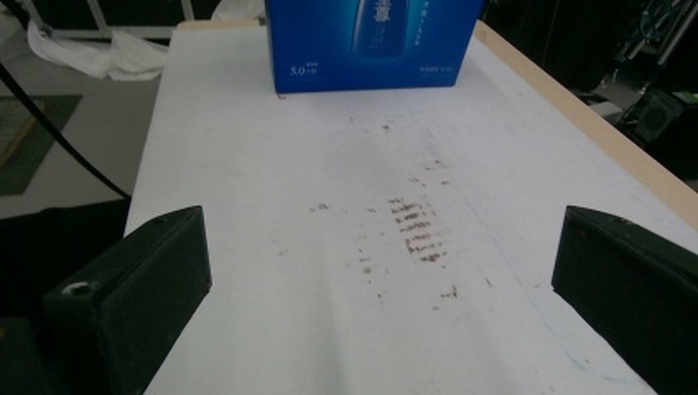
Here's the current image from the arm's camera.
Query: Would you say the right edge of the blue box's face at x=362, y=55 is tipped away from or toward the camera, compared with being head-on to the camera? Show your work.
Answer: Normal (right, down, forward): (0.21, 0.72, -0.66)
Result: Away from the camera.
